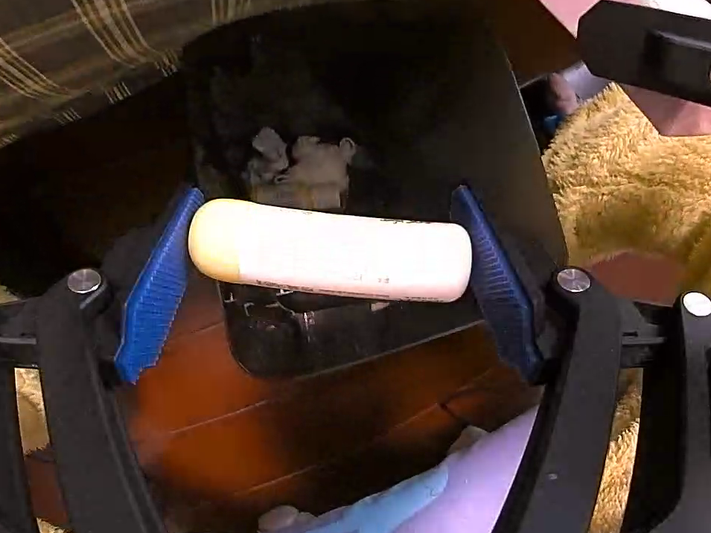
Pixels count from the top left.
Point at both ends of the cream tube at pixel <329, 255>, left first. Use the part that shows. <189, 232> and <470, 266>
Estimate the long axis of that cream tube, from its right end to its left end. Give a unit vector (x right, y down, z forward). [-0.99, -0.11, 0.03]
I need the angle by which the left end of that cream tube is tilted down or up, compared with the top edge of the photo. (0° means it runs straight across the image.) Up by 7 degrees
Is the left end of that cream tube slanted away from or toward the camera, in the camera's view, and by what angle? Away by 5 degrees
